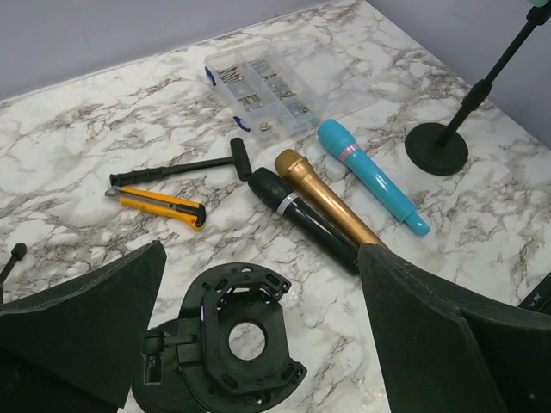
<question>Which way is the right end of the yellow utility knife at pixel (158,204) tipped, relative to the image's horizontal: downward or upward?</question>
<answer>down</answer>
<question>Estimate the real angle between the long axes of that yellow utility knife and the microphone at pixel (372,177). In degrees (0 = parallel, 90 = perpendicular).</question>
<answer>38 deg</answer>
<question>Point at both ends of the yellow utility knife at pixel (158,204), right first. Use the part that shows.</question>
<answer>(206,216) and (106,191)</answer>
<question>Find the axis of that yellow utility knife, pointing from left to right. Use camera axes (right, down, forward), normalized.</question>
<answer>(0.97, 0.24, -0.03)</answer>
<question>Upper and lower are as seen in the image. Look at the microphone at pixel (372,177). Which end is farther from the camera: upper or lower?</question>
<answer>upper</answer>
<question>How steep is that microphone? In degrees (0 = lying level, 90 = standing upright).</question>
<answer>4 deg</answer>
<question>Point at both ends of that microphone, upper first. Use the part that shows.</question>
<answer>(321,123) and (425,234)</answer>
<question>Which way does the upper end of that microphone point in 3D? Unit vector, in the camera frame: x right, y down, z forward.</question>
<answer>(-0.61, -0.75, 0.27)</answer>
